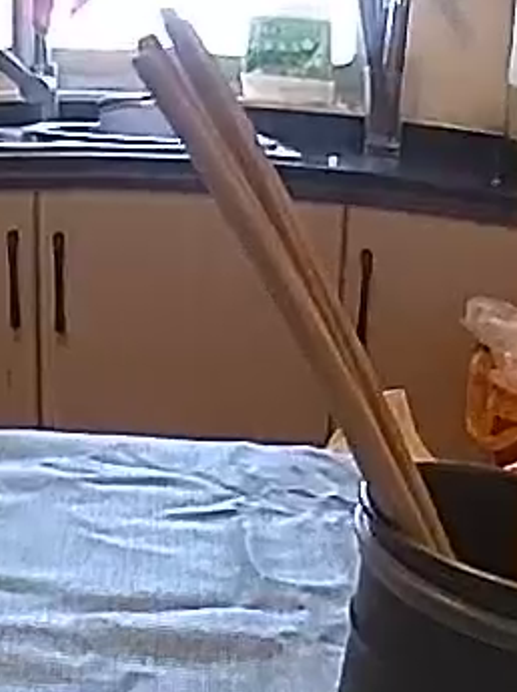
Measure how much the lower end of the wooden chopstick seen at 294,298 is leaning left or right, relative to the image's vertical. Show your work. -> Ends: lower 431,564; upper 138,45
Result: 29° right
